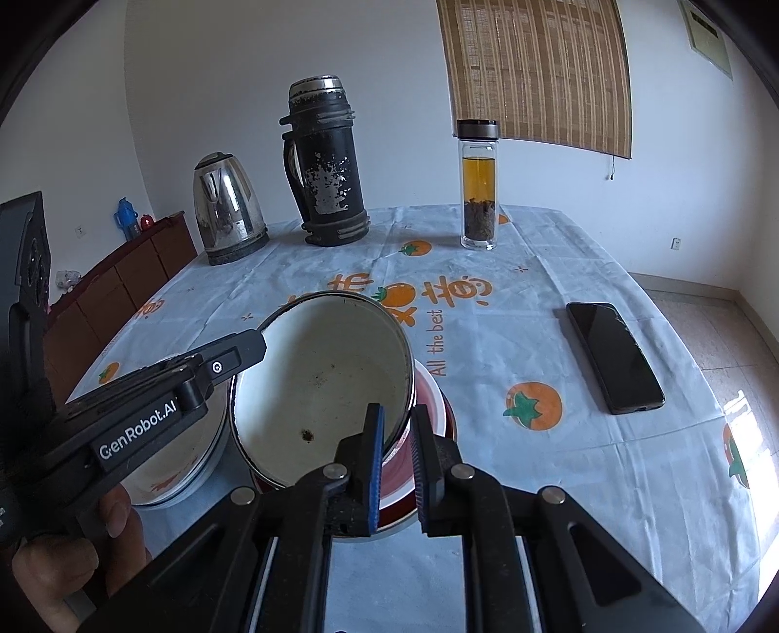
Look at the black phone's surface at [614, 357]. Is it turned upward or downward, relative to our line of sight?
Up
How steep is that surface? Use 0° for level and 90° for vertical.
2°
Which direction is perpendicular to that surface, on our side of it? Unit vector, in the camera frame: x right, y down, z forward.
(-0.14, -0.79, -0.60)
